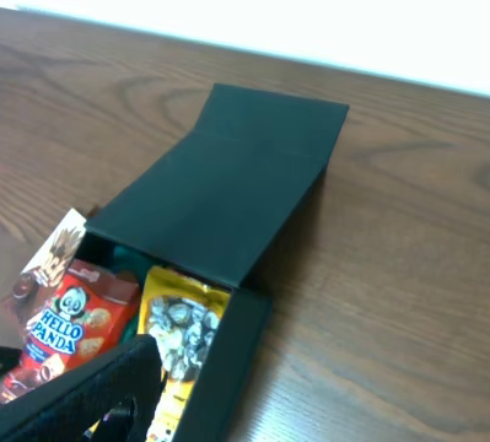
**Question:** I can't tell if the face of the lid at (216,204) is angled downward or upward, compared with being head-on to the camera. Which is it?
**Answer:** Up.

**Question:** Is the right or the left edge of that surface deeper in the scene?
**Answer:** Left.

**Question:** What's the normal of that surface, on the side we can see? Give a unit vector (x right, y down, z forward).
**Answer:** [-0.26, -0.68, -0.69]

